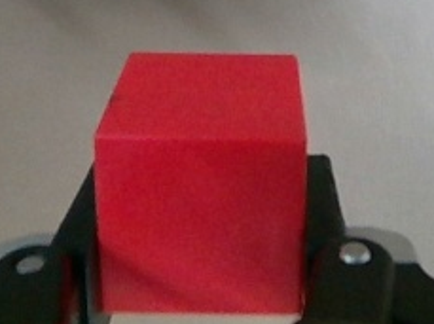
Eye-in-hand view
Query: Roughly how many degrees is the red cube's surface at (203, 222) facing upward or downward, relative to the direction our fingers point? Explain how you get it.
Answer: Normal (right, down, forward): (-0.06, 0.45, -0.89)
Fingers: (0.04, -0.41, 0.91)
Result: 3 degrees downward.
